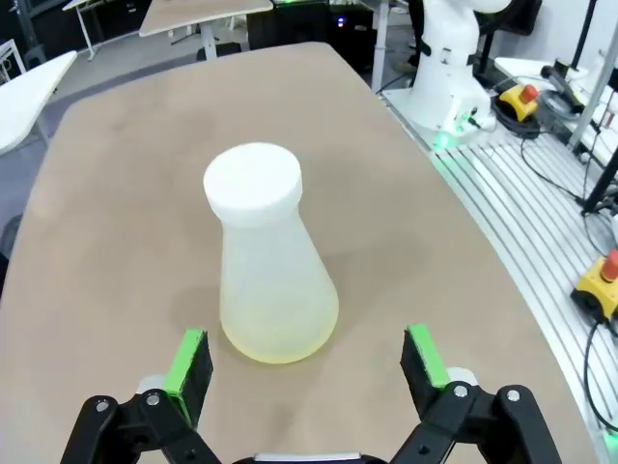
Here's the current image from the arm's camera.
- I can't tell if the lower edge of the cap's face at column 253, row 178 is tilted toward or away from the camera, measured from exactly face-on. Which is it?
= toward the camera
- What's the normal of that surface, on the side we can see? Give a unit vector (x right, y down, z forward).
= x=-0.04, y=-0.61, z=-0.79
